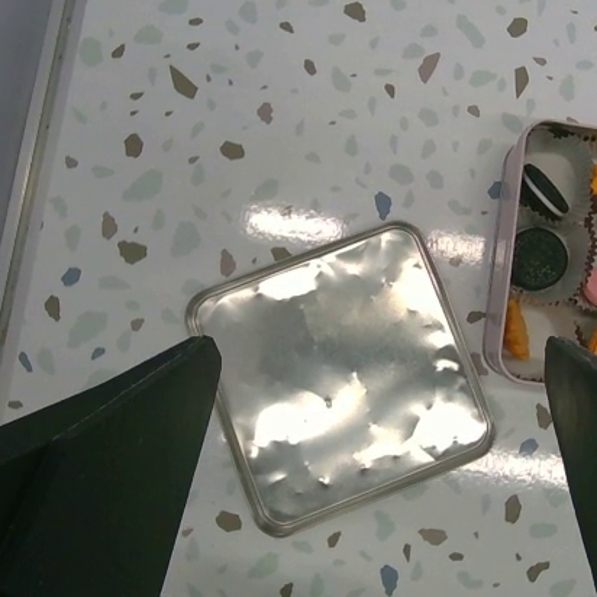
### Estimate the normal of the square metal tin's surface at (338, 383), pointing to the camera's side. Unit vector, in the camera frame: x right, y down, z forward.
(-0.15, -0.02, -0.99)

